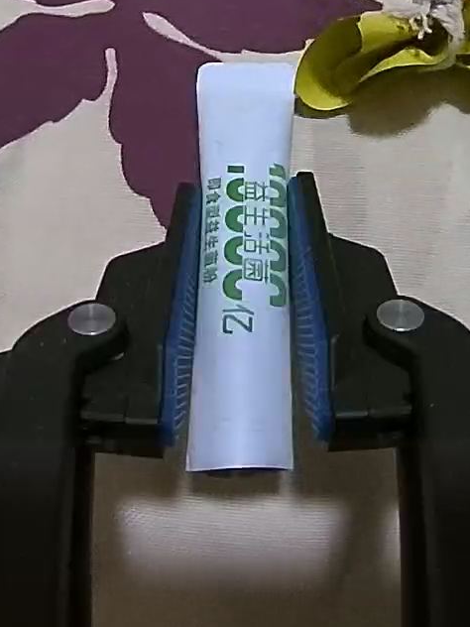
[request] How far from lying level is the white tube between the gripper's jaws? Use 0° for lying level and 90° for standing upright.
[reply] 6°
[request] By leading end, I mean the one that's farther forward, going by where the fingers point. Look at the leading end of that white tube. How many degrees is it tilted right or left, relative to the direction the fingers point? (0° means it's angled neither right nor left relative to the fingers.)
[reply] Right by 1°
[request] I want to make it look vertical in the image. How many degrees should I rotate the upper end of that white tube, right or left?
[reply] Turn it left by 1°
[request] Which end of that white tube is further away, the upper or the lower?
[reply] The upper end
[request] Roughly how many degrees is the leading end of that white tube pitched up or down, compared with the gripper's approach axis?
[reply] Up by 31°
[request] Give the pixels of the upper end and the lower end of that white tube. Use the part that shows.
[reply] (247, 62) and (241, 473)
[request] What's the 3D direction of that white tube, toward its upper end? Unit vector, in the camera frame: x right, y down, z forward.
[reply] x=0.02, y=-0.95, z=0.33
